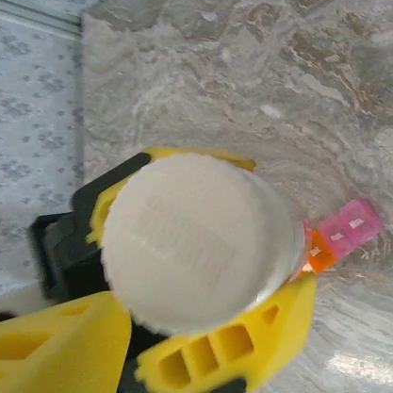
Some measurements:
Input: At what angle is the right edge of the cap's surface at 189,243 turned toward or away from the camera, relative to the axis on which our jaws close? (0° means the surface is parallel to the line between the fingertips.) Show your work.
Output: Normal (right, down, forward): [-0.37, -0.16, -0.92]
Line between the fingertips: [0.98, -0.01, -0.17]
Result: Toward by 12°
